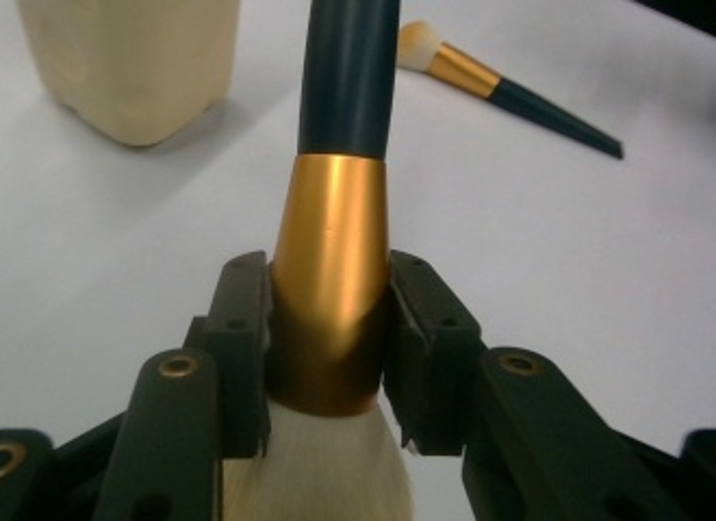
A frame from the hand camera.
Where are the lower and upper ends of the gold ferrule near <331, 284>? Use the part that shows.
<324, 415> and <338, 155>

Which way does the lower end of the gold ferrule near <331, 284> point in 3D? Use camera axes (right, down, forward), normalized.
x=-0.06, y=1.00, z=0.03

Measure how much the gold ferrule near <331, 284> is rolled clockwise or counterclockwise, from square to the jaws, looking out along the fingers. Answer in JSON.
{"direction": "CW", "degrees": 3}

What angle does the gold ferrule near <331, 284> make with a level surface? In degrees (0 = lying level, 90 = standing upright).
36°.

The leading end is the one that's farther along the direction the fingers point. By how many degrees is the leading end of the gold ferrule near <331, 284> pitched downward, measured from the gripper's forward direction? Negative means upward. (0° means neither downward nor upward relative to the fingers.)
-74

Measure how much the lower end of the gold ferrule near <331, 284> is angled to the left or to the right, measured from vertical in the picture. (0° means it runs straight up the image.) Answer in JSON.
{"direction": "left", "degrees": 3}

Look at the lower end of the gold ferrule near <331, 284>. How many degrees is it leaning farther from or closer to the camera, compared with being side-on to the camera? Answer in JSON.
{"direction": "farther", "degrees": 5}

